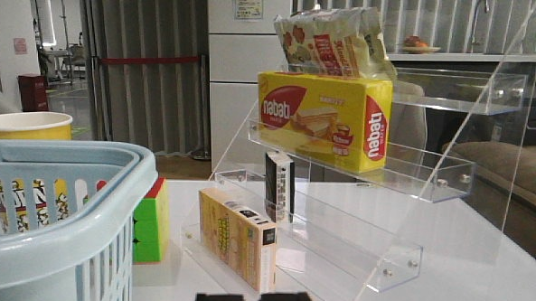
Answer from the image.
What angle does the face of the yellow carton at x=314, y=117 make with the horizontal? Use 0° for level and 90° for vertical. 89°.
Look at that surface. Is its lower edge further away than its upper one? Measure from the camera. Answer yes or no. Yes.
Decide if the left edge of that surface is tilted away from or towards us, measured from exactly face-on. Away.
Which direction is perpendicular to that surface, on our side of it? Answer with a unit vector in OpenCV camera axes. (-0.83, 0.14, -0.54)
